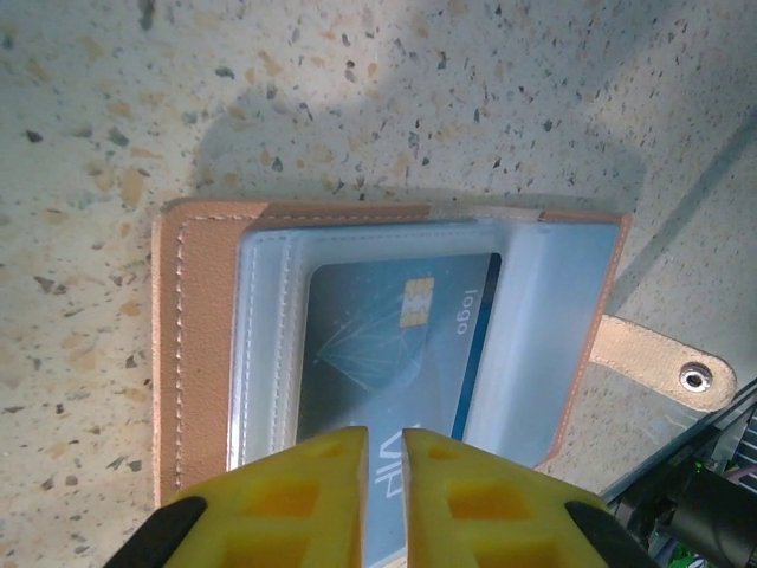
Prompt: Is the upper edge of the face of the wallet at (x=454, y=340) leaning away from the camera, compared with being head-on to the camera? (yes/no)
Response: No.

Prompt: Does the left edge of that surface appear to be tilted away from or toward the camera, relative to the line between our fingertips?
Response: Toward.

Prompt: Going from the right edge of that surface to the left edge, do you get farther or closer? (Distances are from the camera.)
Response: Closer.

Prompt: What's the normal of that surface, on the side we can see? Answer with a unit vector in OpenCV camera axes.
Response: [0.63, 0.31, -0.71]

